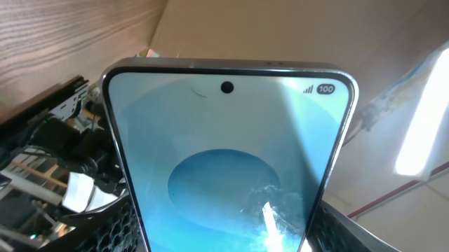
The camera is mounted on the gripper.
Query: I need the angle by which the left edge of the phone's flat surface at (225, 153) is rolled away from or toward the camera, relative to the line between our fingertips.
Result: away from the camera by 1 degree
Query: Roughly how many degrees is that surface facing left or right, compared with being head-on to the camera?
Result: left by 2 degrees
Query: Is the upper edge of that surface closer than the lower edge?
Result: yes
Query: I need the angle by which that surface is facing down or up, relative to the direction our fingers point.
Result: down by 3 degrees
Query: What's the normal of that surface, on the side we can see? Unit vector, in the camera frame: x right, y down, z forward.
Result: x=-0.03, y=0.48, z=-0.88
